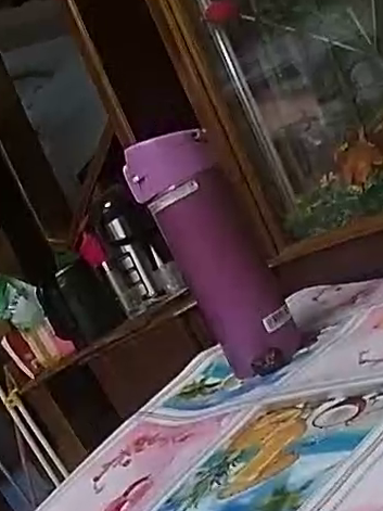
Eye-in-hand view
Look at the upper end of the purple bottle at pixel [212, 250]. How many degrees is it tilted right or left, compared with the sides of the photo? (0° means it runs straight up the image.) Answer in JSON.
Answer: {"direction": "left", "degrees": 30}
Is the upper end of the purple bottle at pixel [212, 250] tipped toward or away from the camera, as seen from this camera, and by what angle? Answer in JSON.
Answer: {"direction": "toward", "degrees": 2}
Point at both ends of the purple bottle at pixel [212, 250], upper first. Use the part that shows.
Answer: [146, 136] and [280, 366]
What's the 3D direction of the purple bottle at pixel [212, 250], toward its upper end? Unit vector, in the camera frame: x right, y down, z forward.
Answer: [-0.52, -0.85, -0.02]
